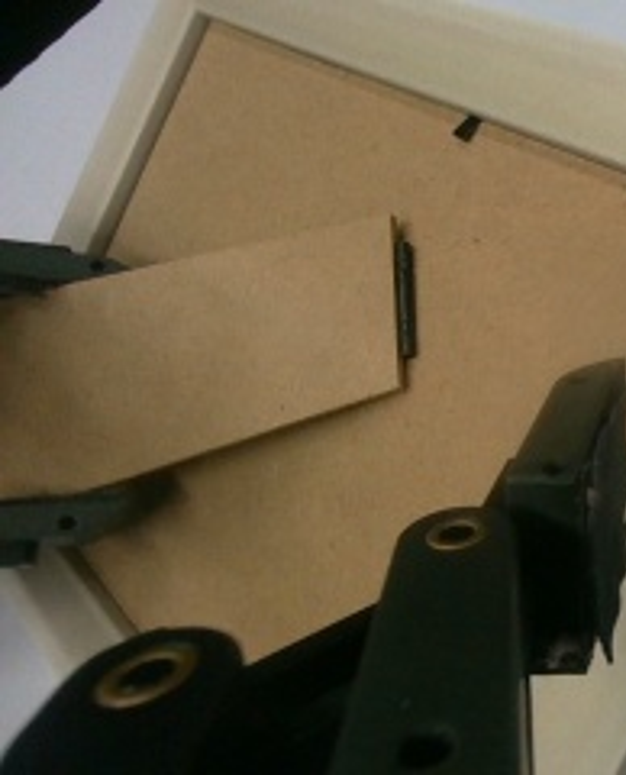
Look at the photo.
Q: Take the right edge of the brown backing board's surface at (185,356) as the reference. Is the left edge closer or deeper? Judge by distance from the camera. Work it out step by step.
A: Normal (right, down, forward): [-0.47, 0.02, -0.88]
Result: Deeper.
